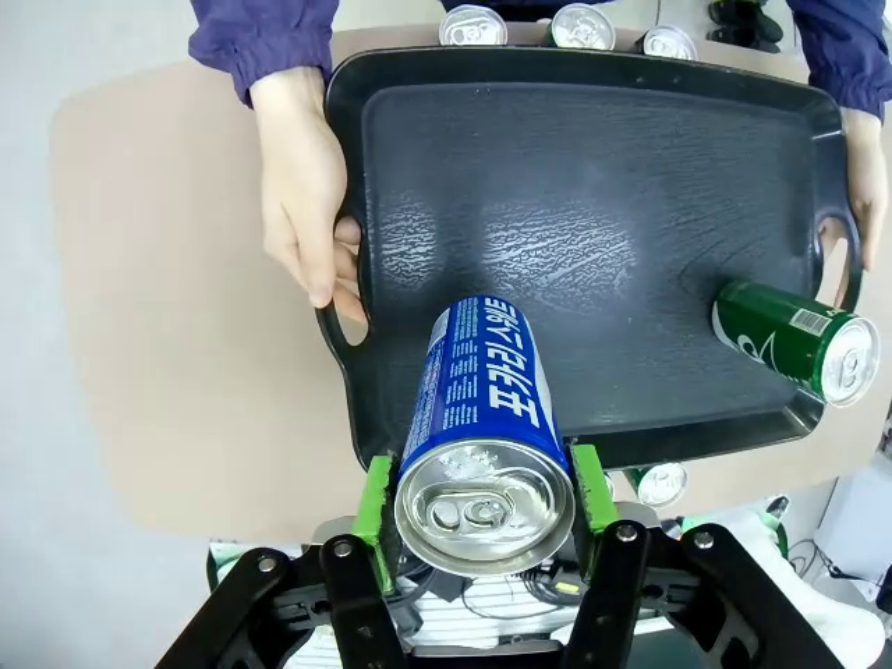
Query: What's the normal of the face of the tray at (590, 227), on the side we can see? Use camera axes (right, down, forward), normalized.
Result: x=0.02, y=0.25, z=-0.97
